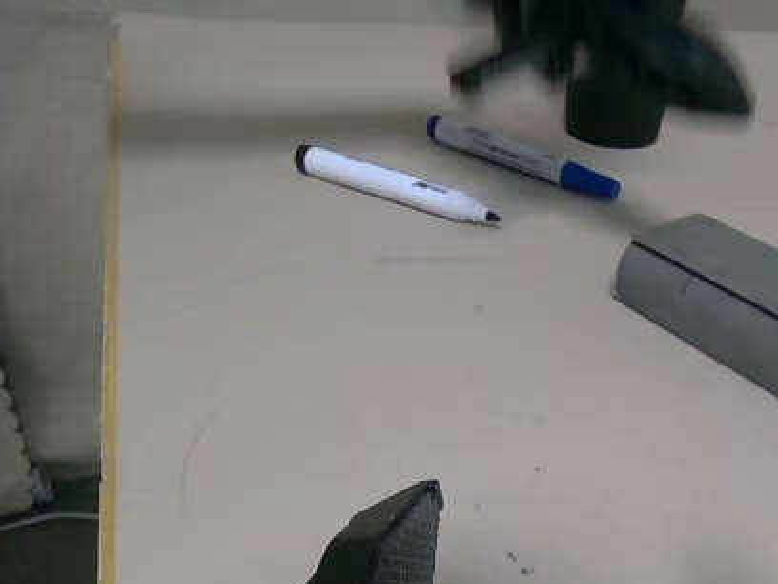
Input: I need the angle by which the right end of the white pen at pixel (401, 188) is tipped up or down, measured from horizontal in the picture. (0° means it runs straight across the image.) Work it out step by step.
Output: Ends: right (500, 220); left (294, 154)
Result: 18 deg down
